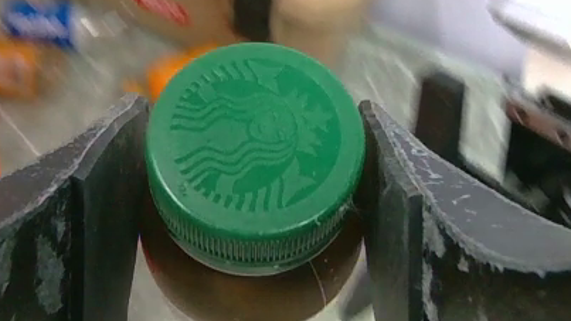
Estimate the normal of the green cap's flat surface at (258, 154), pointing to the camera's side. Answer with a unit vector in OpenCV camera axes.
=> [0.04, -0.45, -0.89]
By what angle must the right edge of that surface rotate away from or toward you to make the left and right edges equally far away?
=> Turn it toward me by 1°
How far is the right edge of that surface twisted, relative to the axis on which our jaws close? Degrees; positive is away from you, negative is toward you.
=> 2
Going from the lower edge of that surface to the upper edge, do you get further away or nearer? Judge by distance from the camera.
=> Further away
